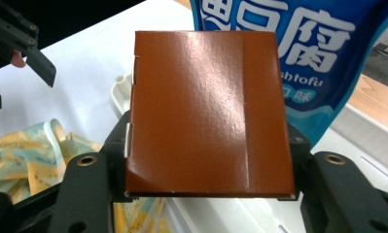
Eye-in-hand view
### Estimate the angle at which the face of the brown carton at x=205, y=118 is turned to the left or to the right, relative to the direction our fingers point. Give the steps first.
Normal (right, down, forward): x=0.03, y=-0.31, z=-0.95
Fingers: x=-0.04, y=-0.31, z=0.95
Result: Left by 1 degree

